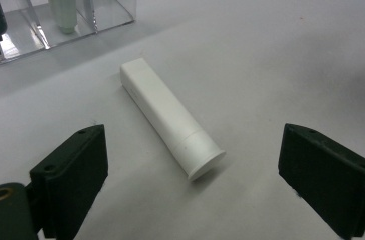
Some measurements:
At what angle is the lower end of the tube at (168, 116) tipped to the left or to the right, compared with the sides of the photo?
Right by 35 degrees
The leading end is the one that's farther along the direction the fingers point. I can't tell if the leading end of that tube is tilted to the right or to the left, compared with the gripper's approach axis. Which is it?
Left
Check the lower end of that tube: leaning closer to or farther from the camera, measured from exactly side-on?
Closer
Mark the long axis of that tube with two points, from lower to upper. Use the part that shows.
(207, 171) and (128, 60)
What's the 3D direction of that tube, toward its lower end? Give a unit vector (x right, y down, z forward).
x=0.54, y=0.74, z=-0.40
